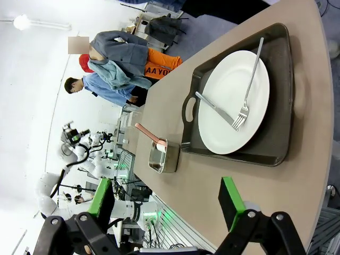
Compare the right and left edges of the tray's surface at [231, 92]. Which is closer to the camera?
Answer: the right edge
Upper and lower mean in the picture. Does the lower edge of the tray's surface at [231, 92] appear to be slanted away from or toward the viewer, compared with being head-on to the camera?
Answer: toward the viewer
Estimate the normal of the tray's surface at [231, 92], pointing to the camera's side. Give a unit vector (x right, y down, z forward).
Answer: x=-0.88, y=-0.21, z=-0.43
